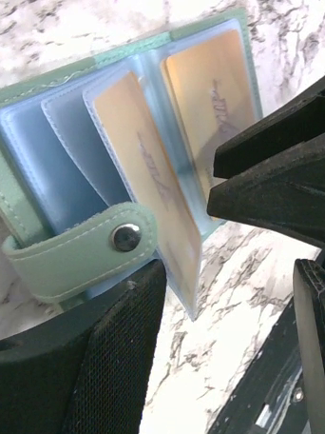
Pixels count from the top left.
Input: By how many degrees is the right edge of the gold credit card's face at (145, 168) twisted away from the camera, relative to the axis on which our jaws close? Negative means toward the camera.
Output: 75
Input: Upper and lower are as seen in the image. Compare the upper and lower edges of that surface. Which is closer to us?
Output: lower
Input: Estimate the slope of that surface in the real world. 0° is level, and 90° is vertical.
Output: 33°
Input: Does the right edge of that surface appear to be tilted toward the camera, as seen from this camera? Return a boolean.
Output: false
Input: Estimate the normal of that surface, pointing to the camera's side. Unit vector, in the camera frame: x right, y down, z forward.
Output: x=0.92, y=-0.22, z=-0.33
